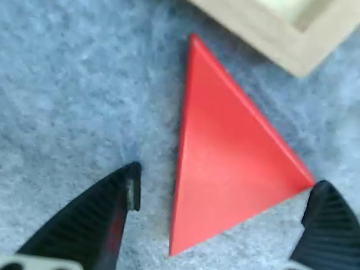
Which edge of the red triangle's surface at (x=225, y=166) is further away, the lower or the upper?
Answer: Lower.
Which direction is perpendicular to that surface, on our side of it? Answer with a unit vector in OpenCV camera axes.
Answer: (-0.01, 0.57, -0.82)
